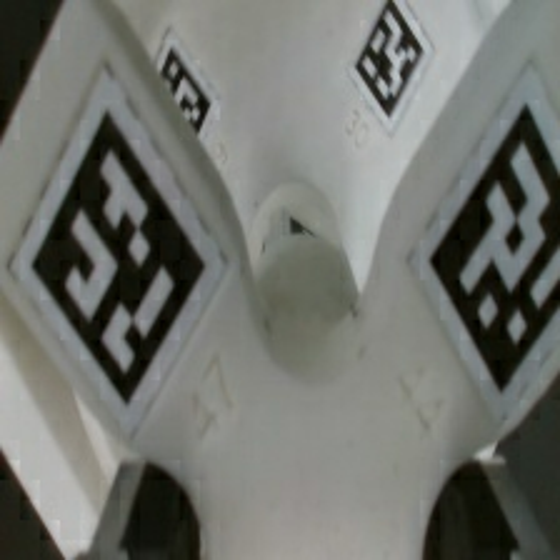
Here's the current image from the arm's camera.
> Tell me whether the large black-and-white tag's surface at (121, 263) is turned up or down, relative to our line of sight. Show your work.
Normal (right, down, forward): (0.03, 0.38, -0.92)
Result: down
